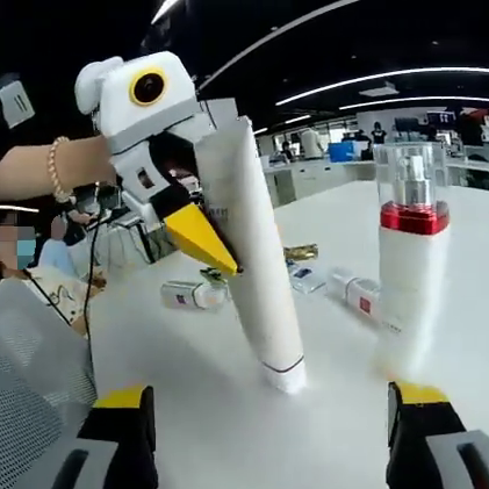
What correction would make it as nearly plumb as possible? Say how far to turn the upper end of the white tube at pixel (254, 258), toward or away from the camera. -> 0°
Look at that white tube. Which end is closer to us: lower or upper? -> the upper end
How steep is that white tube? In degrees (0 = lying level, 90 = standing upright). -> 89°
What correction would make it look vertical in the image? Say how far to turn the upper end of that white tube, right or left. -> turn it 14° right
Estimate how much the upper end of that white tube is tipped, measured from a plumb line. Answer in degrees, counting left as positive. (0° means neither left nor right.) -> -1
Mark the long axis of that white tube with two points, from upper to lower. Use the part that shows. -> (222, 122) and (290, 393)
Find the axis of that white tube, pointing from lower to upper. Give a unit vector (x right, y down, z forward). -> (-0.24, -0.92, -0.30)
